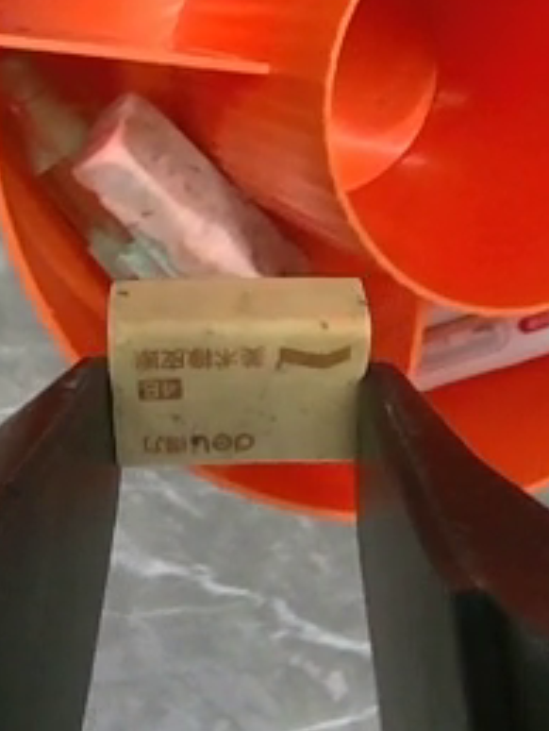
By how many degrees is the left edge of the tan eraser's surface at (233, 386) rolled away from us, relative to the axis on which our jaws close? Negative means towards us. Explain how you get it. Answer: Normal (right, down, forward): (0.01, 0.59, -0.81)
Line between the fingertips: (1.00, 0.00, -0.01)
Result: -1
